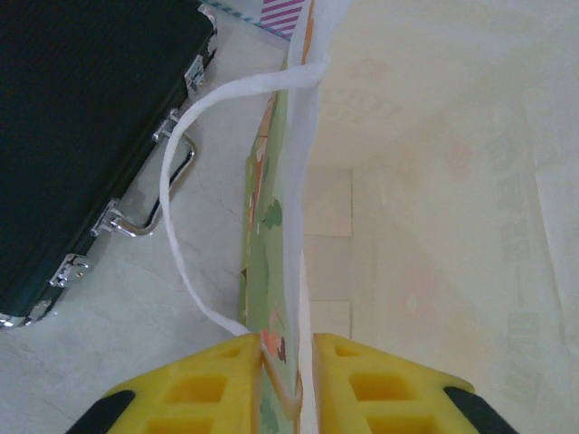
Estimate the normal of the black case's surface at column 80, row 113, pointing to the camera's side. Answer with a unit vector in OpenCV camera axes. x=0.21, y=-0.17, z=-0.96
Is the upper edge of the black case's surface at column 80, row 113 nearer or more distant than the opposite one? More distant.
